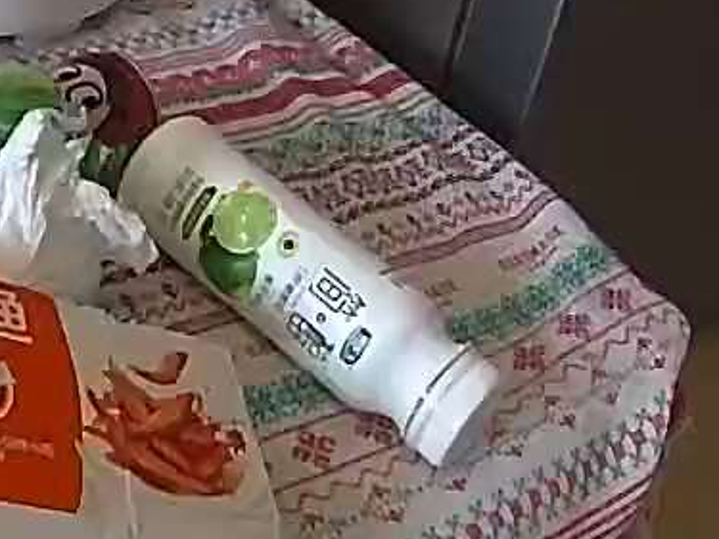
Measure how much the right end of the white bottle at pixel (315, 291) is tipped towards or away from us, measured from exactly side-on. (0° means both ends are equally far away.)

towards us by 19°

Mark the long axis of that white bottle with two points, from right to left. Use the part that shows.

(483, 443) and (138, 146)

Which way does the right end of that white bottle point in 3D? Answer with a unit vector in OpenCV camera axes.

[0.75, 0.59, -0.29]

